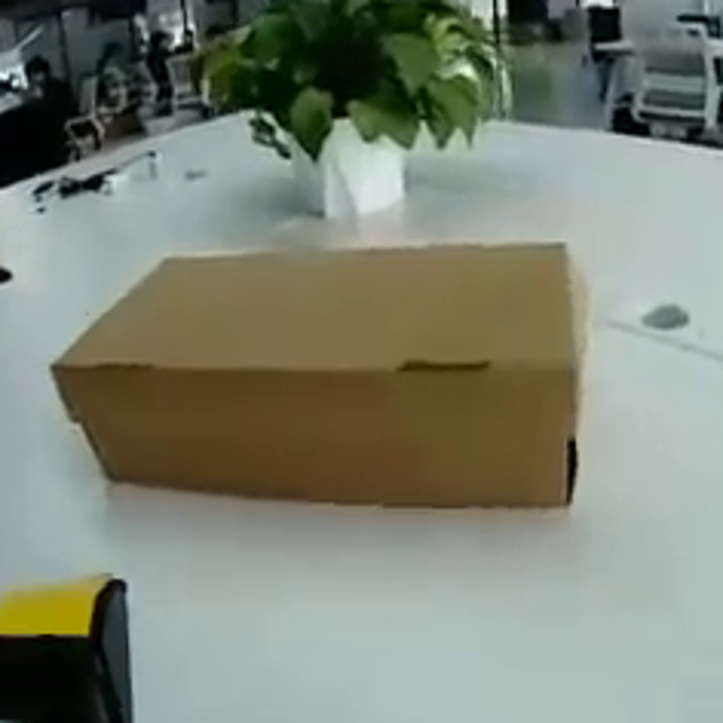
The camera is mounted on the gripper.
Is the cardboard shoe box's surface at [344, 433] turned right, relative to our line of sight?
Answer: No
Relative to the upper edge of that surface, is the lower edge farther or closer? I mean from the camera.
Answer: Farther
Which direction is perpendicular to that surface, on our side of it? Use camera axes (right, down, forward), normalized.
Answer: (-0.23, 0.55, -0.80)
